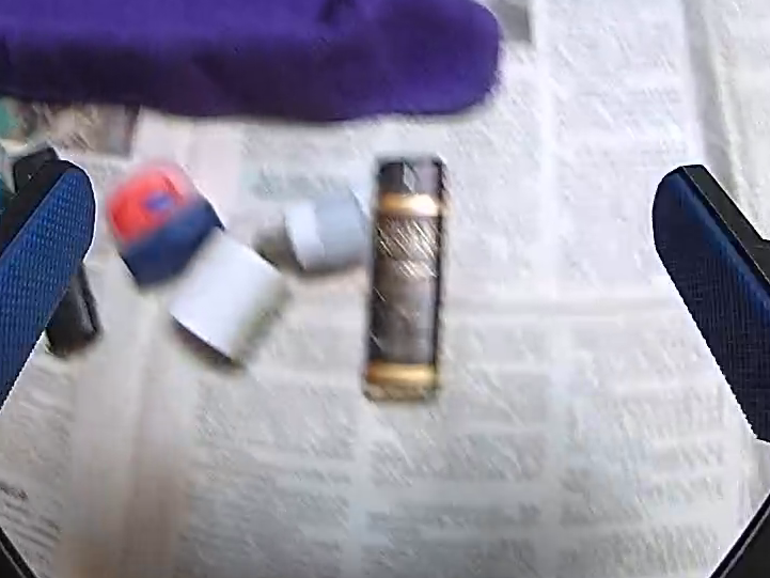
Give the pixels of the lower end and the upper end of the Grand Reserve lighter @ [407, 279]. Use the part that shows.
[397, 401] and [415, 156]
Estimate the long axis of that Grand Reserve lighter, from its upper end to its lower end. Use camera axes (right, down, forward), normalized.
[-0.08, 0.98, -0.18]
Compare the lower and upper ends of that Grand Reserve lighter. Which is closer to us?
The lower end
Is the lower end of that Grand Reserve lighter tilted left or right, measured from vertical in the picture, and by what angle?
Left by 4°
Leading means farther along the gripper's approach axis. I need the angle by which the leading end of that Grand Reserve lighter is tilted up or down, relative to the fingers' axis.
Up by 38°
